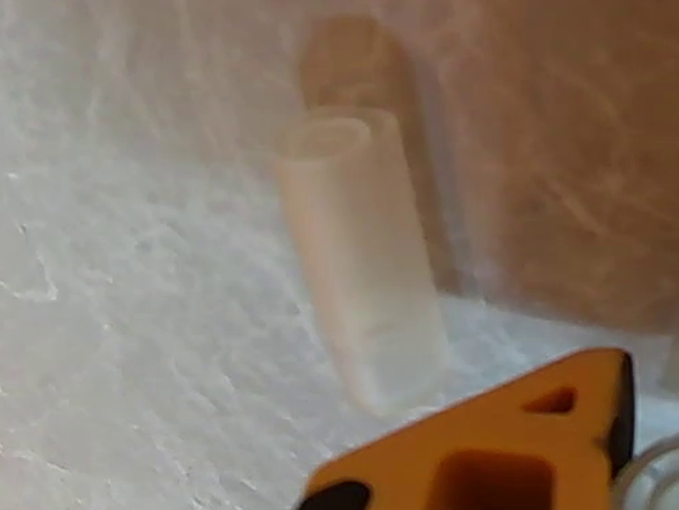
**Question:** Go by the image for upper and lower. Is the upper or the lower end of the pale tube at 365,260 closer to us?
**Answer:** upper

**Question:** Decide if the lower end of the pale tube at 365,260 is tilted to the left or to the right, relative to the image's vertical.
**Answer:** right

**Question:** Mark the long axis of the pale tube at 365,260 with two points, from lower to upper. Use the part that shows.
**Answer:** 405,410 and 332,106

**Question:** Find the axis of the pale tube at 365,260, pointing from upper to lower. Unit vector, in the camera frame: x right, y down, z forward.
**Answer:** (0.19, 0.89, 0.42)

